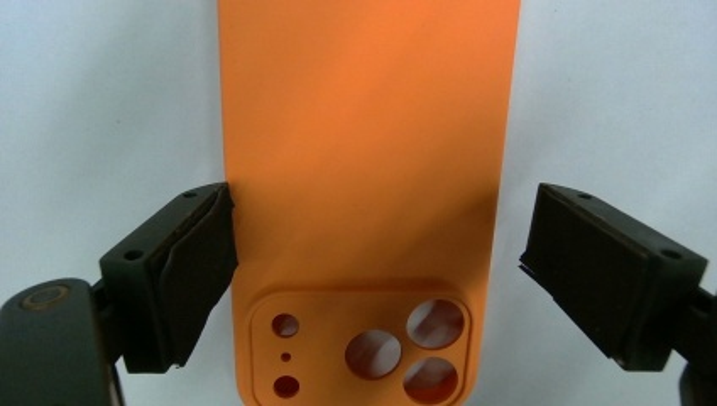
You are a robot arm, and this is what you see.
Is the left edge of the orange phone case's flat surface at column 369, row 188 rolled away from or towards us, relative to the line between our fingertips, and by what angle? towards us by 3°
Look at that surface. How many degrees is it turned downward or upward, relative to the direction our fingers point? upward by 6°
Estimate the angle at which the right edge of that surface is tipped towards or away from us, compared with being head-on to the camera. away from us by 5°
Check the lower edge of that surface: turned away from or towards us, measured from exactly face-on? away from us
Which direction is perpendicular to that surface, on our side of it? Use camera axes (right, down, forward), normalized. [0.05, 0.19, -0.98]
